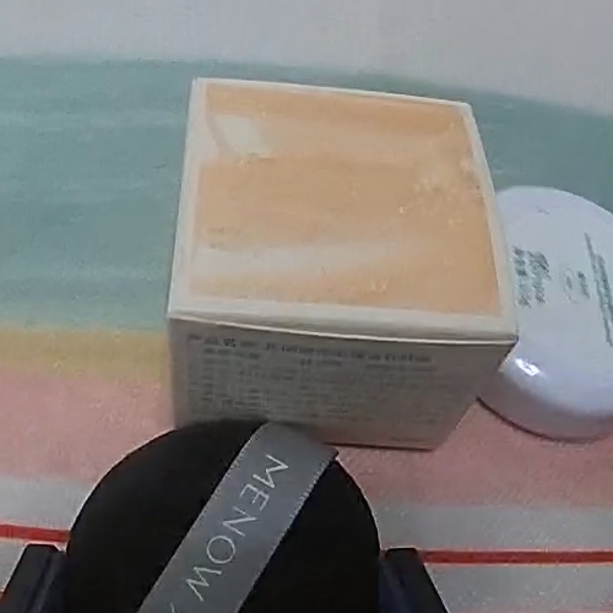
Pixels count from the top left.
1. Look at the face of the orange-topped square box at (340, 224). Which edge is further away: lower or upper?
Upper
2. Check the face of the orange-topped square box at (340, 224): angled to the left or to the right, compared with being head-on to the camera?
Right
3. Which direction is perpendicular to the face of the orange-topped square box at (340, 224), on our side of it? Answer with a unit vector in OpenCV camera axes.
[0.13, -0.50, -0.86]
